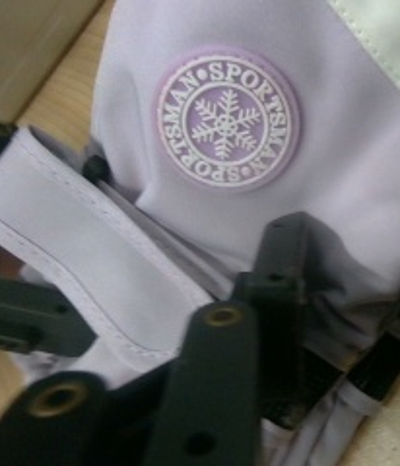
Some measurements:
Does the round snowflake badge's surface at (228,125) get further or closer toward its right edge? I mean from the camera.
closer
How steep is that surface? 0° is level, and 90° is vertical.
41°
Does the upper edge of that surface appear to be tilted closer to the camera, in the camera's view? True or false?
true
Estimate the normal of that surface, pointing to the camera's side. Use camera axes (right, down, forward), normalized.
[-0.42, 0.37, -0.83]
